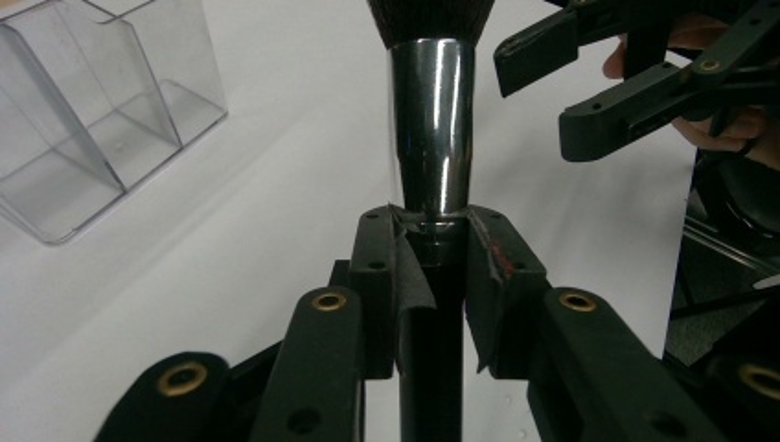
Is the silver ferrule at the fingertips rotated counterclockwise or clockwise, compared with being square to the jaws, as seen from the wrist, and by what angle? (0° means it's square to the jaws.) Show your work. Ends: upper (433, 38); lower (436, 216)
Axis, lower to upper (right, down, forward): x=-0.03, y=-0.99, z=-0.12
Fingers: x=0.00, y=-0.30, z=0.95
Result: 2 degrees CCW
